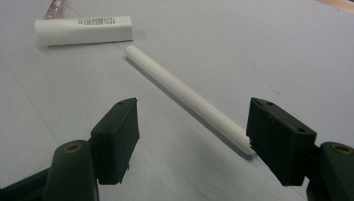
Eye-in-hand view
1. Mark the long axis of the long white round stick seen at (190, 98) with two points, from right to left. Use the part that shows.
(257, 150) and (126, 48)
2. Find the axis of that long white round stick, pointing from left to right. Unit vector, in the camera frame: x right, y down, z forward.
x=0.72, y=0.58, z=-0.38
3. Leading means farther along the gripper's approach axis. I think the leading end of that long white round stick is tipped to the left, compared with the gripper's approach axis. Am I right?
Yes
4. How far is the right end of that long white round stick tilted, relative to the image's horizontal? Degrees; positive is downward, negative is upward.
38
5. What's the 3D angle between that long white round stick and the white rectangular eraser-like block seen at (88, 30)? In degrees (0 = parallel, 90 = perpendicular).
58 degrees
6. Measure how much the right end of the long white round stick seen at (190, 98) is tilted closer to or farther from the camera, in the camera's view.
Closer by 24 degrees
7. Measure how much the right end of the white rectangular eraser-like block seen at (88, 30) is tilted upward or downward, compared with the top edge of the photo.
Up by 3 degrees
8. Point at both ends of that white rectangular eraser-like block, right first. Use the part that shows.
(132, 28) and (35, 33)
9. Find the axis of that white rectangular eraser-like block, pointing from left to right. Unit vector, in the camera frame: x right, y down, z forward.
x=0.97, y=-0.14, z=0.22
